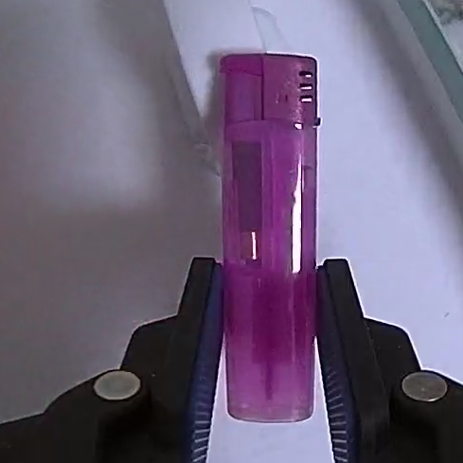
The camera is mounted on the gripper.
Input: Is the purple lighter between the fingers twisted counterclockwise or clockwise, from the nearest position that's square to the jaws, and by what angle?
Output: clockwise by 1°
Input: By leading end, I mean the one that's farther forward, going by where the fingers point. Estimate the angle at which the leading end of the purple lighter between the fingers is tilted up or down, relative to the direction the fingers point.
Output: up by 71°
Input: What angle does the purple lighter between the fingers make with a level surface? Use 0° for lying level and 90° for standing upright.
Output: 13°
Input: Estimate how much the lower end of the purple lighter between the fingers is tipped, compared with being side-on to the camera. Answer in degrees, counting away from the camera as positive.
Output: 7
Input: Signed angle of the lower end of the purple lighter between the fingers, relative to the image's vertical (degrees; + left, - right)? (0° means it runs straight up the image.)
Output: 2
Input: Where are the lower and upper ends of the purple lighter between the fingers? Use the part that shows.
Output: (265, 421) and (275, 53)
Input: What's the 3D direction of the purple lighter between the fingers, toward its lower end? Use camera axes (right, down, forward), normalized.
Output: (-0.02, 0.99, 0.11)
